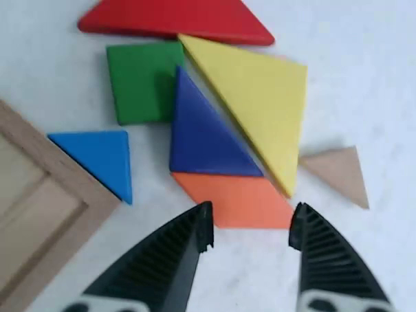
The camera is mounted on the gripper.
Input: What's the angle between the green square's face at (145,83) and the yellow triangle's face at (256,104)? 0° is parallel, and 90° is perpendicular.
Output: 1 degree
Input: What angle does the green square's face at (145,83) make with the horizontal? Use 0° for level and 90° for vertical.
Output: 1 degree
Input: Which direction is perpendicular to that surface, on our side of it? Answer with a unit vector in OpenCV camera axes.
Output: (0.16, -0.04, -0.99)
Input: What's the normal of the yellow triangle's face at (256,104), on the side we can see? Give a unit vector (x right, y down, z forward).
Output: (0.17, -0.04, -0.98)
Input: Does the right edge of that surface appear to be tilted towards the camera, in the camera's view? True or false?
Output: false
